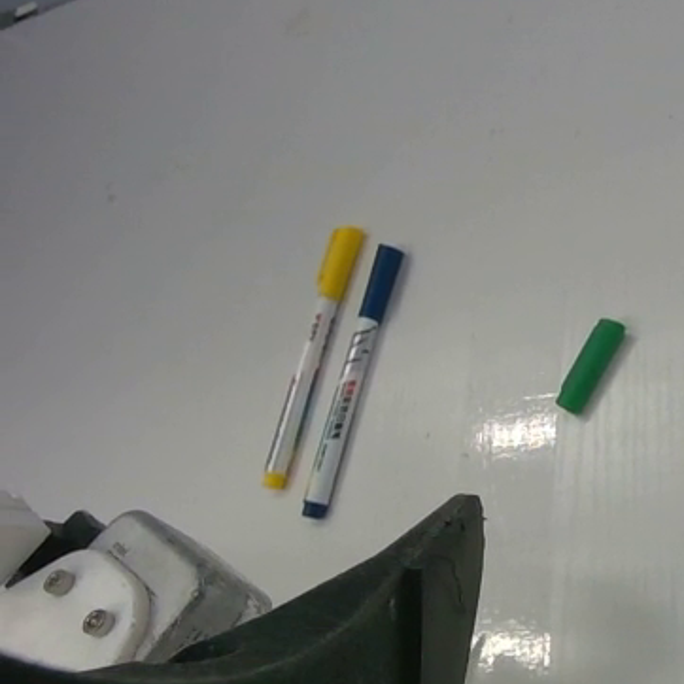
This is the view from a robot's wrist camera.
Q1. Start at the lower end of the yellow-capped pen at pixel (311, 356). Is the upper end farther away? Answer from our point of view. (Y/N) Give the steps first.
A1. Ends: upper (351, 226); lower (272, 488)
Axis, lower to upper (right, down, forward): [0.28, -0.93, 0.23]
Result: Y

